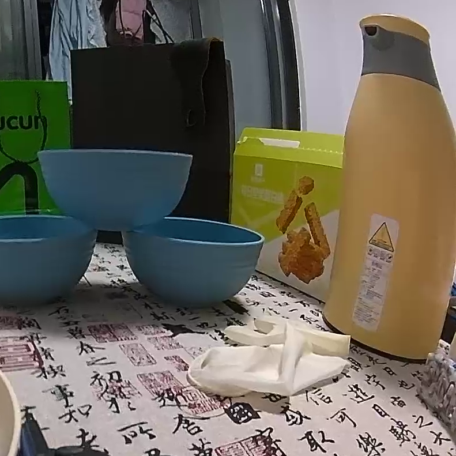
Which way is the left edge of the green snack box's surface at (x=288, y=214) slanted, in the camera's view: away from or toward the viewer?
away from the viewer
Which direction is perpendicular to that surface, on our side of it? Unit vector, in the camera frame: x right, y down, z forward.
(-0.77, -0.01, -0.64)
